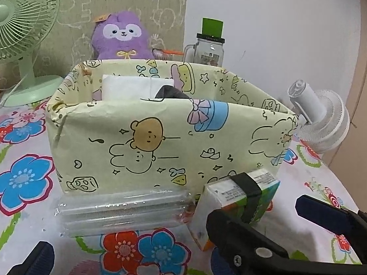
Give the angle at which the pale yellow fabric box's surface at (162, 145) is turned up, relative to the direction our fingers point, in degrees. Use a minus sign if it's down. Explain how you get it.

Normal (right, down, forward): [0.31, 0.53, -0.79]
Fingers: [-0.26, -0.03, 0.96]
Result: -31

